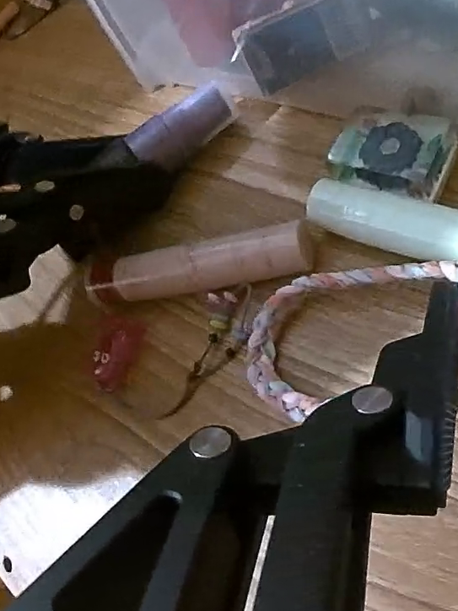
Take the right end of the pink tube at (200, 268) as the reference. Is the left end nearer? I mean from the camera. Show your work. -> Ends: left (87, 291); right (314, 243)
Axis, right to left (right, down, forward): [-0.87, 0.18, 0.45]
Result: No.
